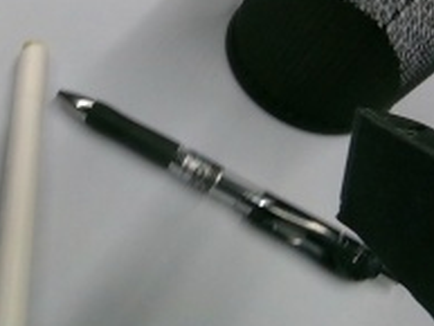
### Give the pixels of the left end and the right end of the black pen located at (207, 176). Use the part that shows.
(60, 91) and (380, 276)

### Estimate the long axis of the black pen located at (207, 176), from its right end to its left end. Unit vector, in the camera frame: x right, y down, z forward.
(-0.87, -0.49, -0.10)

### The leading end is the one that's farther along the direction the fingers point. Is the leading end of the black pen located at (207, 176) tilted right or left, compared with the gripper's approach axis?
Left.

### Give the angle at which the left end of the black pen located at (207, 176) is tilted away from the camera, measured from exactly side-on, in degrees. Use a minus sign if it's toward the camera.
-6

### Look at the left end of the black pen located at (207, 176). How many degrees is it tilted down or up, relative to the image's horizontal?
30° up.

